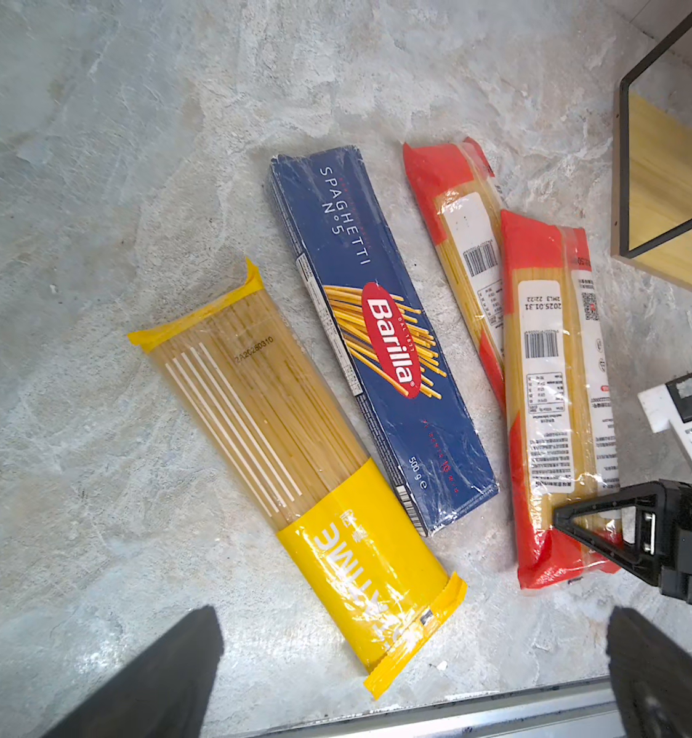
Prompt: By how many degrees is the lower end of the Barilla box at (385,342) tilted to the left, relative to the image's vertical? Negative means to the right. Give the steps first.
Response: Ends: lower (459,519); upper (302,145)
Result: -23

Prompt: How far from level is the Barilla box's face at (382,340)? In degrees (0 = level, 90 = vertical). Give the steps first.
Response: Normal (right, down, forward): (0.33, -0.16, -0.93)
Up: (0.28, -0.15, -0.95)
Result: 3 degrees

